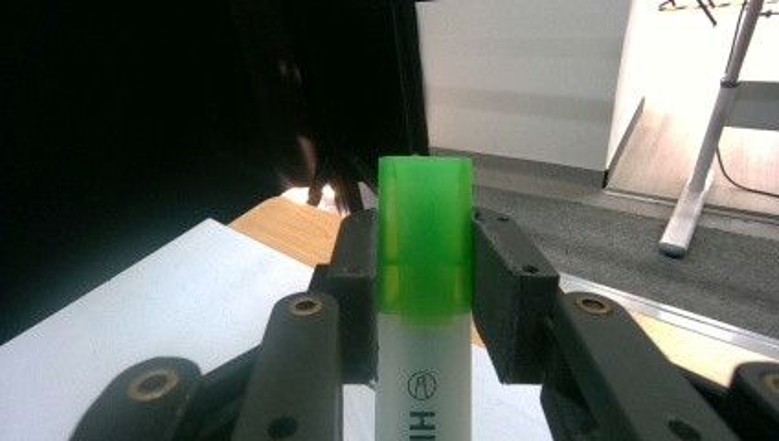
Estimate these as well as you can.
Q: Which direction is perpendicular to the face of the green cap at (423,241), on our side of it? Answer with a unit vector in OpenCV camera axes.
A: [0.01, -0.04, -1.00]
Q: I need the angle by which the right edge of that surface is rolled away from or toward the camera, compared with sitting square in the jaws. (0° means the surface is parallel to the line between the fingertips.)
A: 0 degrees
